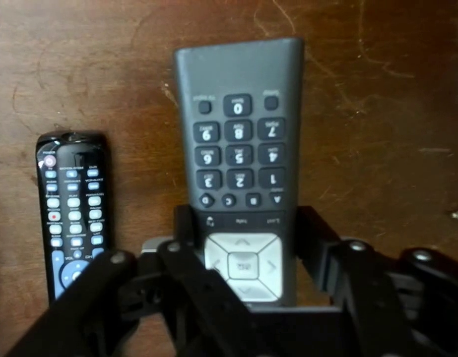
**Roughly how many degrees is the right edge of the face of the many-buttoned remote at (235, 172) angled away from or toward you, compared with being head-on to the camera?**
Toward by 4°

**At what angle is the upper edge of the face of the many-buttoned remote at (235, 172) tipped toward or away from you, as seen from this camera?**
Toward by 16°

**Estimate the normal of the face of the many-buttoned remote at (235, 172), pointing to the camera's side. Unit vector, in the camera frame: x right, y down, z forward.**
x=-0.09, y=0.29, z=-0.95

